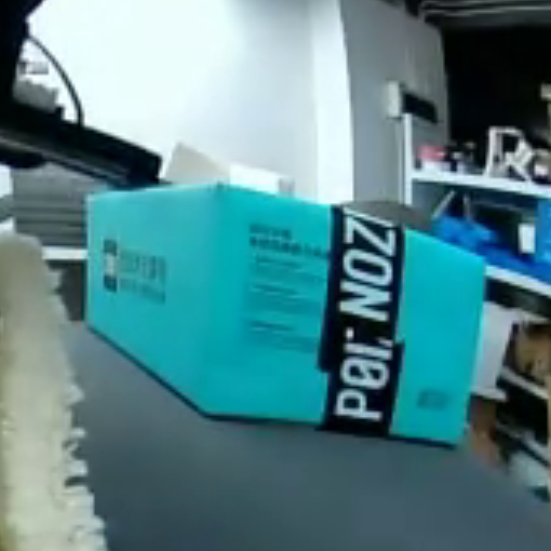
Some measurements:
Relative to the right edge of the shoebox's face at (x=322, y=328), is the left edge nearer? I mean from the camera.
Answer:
Yes
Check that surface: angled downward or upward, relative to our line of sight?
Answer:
Downward
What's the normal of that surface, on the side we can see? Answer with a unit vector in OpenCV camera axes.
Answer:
(0.46, 0.11, -0.88)
